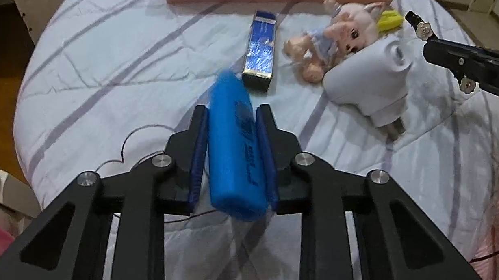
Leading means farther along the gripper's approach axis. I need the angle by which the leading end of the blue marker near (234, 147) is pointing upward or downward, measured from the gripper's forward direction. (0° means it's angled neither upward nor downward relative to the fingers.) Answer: 11 degrees up
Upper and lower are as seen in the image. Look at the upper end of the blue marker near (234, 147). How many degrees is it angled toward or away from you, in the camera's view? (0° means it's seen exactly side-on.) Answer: 45 degrees away
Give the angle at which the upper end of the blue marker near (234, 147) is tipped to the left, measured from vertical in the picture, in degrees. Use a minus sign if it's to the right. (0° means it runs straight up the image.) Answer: 5
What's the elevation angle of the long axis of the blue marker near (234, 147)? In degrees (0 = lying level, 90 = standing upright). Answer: 15 degrees
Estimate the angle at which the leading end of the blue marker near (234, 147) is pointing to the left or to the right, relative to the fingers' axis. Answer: 2 degrees left
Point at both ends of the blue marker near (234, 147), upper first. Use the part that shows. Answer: (228, 71) and (241, 222)
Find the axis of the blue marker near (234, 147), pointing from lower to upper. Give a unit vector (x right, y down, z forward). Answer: x=-0.11, y=-0.74, z=0.66
